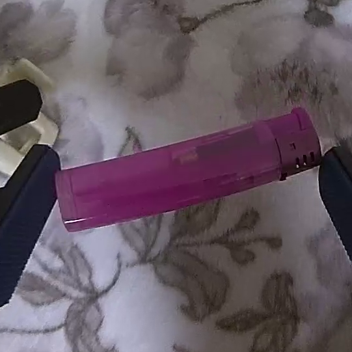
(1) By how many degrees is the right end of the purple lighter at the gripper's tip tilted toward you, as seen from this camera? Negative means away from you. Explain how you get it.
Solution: Ends: right (316, 131); left (58, 206)
Axis, left to right (right, down, forward): x=0.96, y=-0.28, z=0.01
Result: -3
